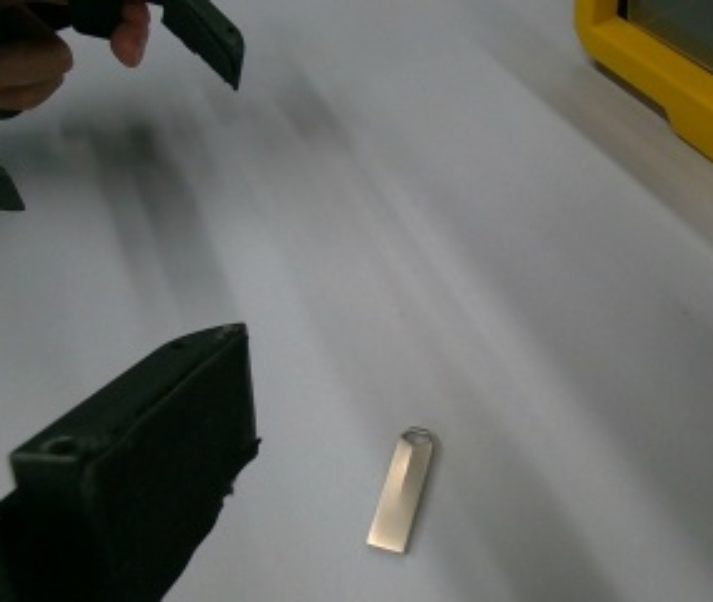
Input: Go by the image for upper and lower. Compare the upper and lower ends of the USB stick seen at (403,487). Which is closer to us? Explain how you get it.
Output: Ends: upper (421,428); lower (385,550)
Axis, lower to upper (right, down, forward): x=0.33, y=-0.82, z=0.46
Result: The lower end.
